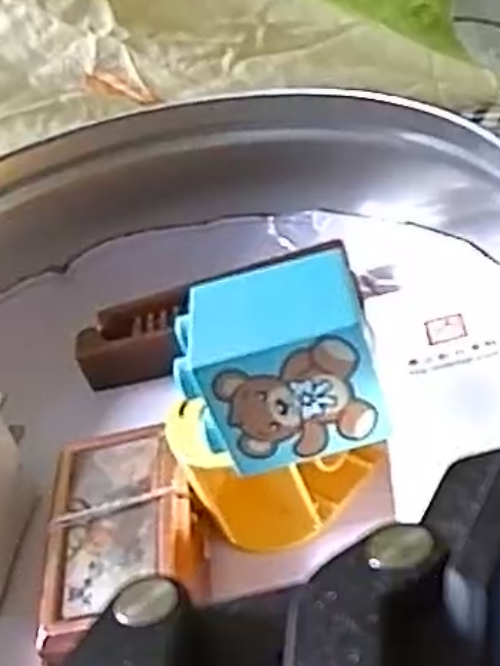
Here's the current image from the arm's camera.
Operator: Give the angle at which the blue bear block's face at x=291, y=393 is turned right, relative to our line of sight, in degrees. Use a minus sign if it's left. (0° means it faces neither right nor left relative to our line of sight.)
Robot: 5
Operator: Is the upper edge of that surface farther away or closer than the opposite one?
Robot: closer
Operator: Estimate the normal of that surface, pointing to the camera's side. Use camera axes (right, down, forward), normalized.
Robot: (0.02, 0.54, -0.84)
